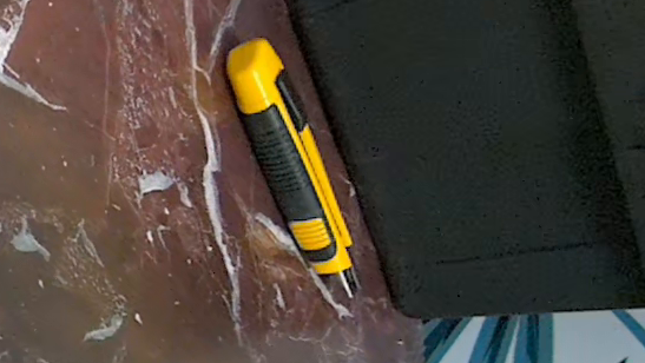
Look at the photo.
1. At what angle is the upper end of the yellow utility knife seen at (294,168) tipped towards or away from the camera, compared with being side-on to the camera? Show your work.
Ends: upper (243,44); lower (346,296)
Axis, lower to upper (right, down, forward): x=-0.29, y=-0.81, z=-0.51
Result: towards by 30 degrees
